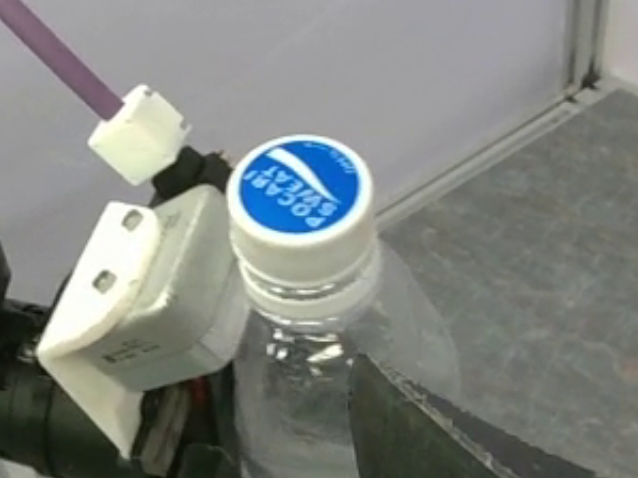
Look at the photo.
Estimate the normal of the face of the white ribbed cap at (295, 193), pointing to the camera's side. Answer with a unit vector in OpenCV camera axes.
[-0.02, -0.51, -0.86]
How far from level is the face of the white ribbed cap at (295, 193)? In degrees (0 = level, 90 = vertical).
14 degrees
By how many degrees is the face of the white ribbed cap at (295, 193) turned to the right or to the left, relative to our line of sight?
3 degrees to the left
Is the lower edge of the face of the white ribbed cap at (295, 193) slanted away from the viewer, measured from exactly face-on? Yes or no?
no
